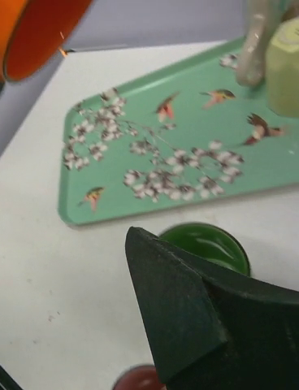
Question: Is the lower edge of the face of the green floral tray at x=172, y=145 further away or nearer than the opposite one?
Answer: nearer

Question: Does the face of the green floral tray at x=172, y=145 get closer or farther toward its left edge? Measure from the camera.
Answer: farther

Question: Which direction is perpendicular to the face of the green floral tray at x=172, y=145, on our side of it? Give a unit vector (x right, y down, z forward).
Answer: [-0.30, -0.48, -0.82]

